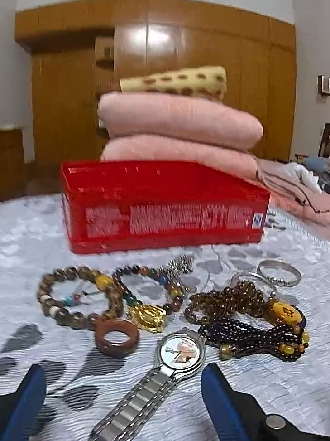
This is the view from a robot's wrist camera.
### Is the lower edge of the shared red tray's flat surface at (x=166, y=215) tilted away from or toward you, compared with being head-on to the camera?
away from me

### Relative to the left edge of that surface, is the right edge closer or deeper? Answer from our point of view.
deeper

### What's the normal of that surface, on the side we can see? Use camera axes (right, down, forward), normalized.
(0.36, 0.32, -0.88)

